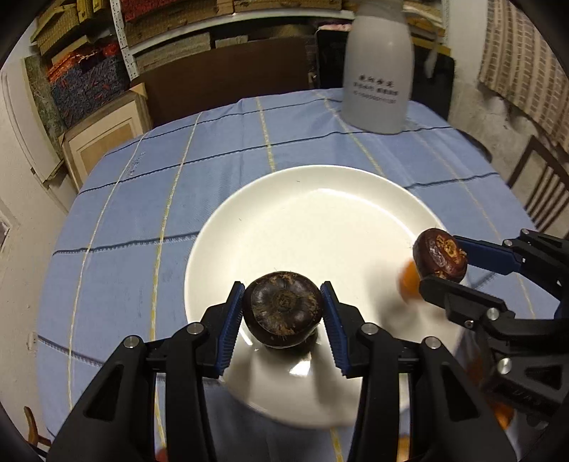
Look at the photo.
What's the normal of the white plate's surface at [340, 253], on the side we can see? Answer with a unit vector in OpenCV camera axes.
x=-0.05, y=-0.58, z=-0.82
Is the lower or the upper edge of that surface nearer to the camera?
lower
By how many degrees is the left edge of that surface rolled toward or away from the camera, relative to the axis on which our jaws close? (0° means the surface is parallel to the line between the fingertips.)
away by 4°
